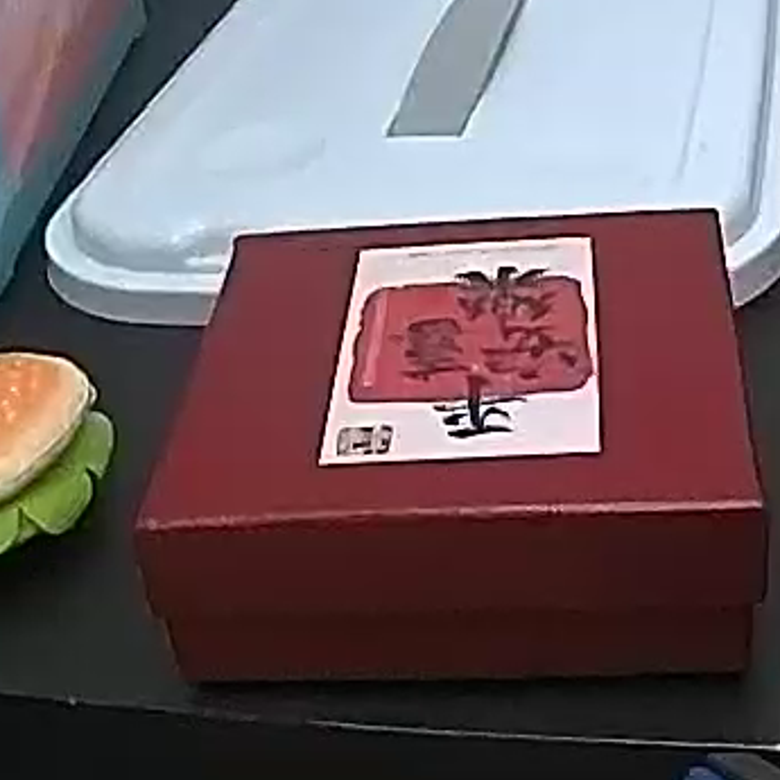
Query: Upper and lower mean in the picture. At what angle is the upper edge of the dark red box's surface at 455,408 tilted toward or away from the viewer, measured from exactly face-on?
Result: 56 deg away
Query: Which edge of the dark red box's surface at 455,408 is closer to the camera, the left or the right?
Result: Right
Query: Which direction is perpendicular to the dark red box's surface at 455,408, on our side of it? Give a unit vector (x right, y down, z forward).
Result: (-0.12, -0.83, -0.55)
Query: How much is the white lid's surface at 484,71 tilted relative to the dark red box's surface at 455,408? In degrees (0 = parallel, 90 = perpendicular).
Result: 1 deg
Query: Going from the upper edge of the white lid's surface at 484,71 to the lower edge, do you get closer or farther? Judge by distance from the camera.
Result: Closer
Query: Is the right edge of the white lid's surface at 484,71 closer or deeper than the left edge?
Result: Closer
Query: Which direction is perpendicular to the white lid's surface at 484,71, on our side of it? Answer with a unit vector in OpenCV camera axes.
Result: (-0.12, -0.84, -0.54)
